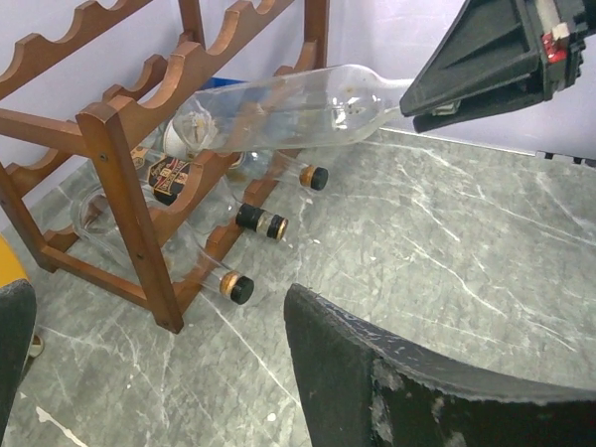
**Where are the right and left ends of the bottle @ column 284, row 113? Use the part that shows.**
column 411, row 96 and column 172, row 128

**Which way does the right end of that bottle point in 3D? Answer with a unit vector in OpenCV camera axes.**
[0.90, 0.05, -0.43]

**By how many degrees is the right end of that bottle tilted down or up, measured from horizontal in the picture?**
7° up.

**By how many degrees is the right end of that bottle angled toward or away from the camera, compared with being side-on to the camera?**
29° toward.

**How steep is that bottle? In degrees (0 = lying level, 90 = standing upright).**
16°.

